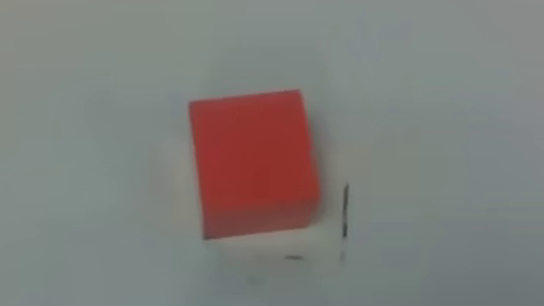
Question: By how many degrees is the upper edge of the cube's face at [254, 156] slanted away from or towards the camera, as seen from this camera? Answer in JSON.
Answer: {"direction": "away", "degrees": 21}

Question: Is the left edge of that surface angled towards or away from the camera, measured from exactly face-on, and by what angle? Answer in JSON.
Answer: {"direction": "towards", "degrees": 5}

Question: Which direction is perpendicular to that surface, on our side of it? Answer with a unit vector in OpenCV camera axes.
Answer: (0.09, -0.36, -0.93)

